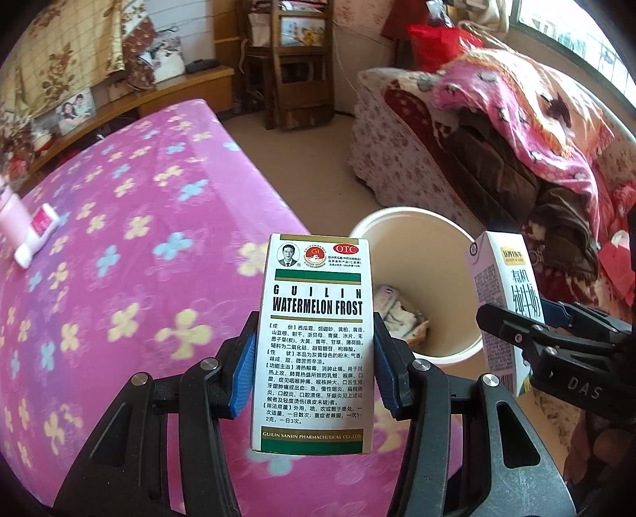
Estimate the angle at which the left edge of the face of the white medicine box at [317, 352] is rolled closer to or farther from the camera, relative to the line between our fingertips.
Closer by 3°.

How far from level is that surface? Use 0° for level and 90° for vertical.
6°.

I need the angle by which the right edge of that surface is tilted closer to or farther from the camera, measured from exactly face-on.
Farther by 5°.

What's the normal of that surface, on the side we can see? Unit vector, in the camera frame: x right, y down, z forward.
(0.08, -0.49, -0.87)

